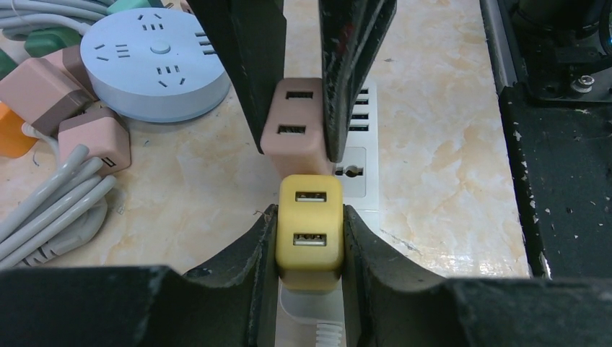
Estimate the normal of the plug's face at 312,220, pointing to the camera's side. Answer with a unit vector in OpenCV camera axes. [-0.04, -0.51, -0.86]
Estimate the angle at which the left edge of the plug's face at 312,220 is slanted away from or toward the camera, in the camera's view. 1° away.
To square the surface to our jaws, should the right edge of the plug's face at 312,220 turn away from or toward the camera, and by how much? Turn it 1° away from the camera.
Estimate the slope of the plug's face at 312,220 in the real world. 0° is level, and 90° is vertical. 4°.
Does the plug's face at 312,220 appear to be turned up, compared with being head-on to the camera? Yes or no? Yes.
